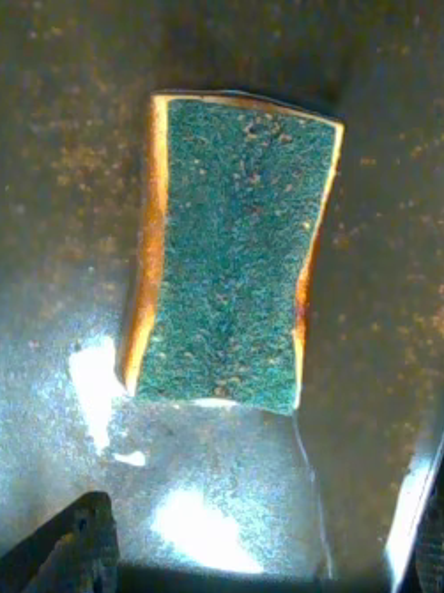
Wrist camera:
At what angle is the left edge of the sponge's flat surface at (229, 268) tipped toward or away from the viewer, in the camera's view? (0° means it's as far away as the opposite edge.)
Toward by 2 degrees.
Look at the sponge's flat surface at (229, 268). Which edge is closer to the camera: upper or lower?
Upper.
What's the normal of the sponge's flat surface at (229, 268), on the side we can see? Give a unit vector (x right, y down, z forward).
x=0.03, y=0.27, z=-0.96
